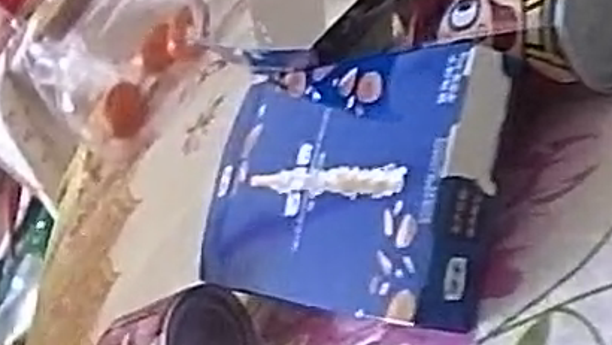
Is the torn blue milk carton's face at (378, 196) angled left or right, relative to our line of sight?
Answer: Left.
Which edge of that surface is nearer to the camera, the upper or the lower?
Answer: Lower.
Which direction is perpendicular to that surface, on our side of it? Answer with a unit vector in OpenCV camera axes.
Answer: x=-0.83, y=-0.25, z=-0.50
